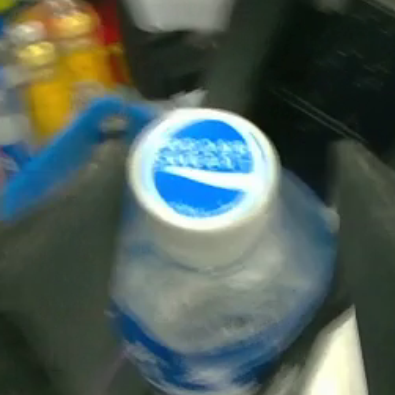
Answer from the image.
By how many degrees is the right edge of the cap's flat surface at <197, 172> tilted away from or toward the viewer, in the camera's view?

Toward by 4 deg.

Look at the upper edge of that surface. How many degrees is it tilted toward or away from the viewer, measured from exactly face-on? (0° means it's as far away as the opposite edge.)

Away by 25 deg.

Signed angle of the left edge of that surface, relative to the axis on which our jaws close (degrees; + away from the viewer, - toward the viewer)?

-2

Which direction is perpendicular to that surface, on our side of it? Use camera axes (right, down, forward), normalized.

[-0.07, -0.38, -0.92]

